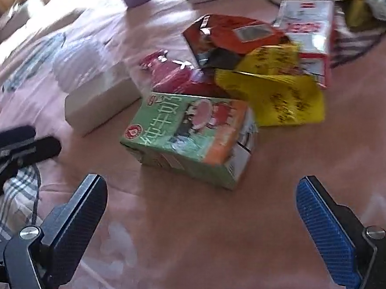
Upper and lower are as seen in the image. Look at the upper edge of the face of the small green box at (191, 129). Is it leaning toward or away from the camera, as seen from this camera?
Away from the camera.

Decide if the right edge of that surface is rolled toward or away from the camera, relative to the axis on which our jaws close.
Toward the camera.

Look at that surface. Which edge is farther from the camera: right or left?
The left edge.

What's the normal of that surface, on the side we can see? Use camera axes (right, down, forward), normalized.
(-0.41, -0.54, -0.74)

